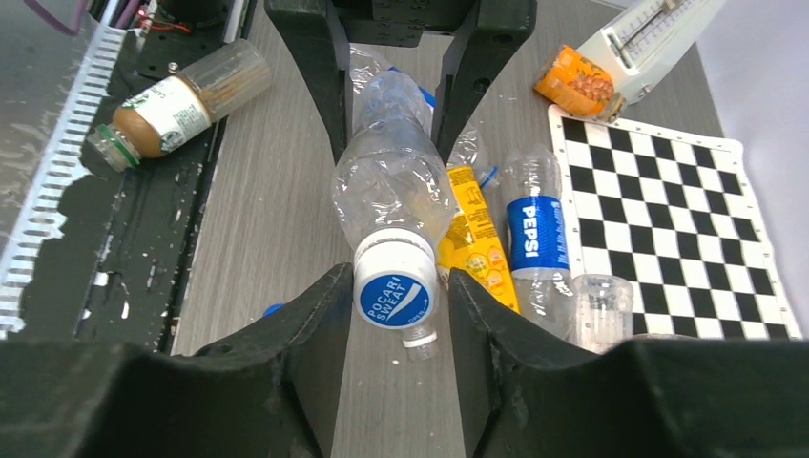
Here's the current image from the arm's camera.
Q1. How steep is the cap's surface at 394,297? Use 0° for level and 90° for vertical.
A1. 56 deg.

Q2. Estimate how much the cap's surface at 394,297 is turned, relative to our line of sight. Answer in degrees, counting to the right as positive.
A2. -1

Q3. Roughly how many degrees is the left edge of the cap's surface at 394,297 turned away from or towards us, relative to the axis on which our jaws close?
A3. 1 deg towards.

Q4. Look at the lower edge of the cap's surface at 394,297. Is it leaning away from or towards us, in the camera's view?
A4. Away.

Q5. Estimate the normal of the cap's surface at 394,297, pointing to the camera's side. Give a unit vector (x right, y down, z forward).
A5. x=0.01, y=0.55, z=-0.84

